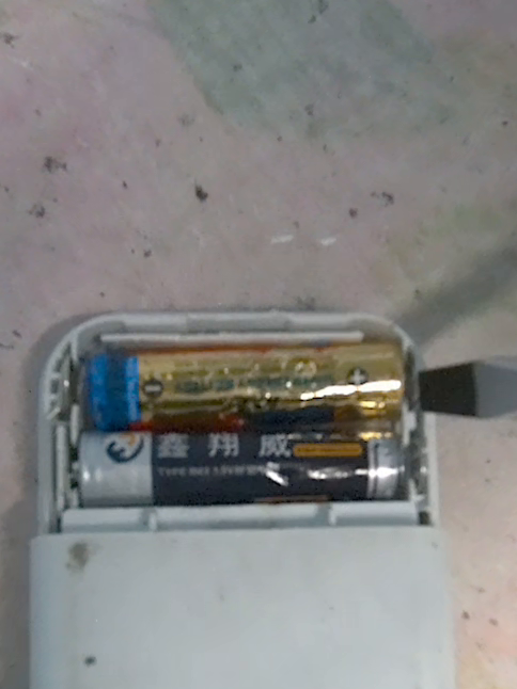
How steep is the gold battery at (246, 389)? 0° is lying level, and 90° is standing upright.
1 deg.
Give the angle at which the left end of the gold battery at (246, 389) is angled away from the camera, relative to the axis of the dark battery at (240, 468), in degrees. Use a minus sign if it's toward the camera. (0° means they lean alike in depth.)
1
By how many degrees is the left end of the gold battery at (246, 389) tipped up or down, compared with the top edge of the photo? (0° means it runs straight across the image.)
0 deg.
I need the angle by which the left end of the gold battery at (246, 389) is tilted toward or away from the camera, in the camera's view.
Toward the camera by 4 deg.
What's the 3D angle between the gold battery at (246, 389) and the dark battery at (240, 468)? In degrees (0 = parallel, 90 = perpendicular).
1 deg.
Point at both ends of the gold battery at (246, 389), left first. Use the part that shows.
(85, 391) and (406, 388)
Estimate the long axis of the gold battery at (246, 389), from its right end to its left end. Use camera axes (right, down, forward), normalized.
[-1.00, 0.00, -0.08]
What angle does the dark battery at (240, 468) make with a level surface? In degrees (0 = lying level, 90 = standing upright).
0 deg.
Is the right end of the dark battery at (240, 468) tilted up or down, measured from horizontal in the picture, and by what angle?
0 deg.
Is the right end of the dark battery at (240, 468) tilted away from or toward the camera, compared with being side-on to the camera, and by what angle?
Away from the camera by 4 deg.
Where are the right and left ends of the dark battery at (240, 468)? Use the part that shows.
(402, 467) and (78, 470)
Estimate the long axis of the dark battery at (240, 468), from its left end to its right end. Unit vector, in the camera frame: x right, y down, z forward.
[1.00, 0.01, 0.09]
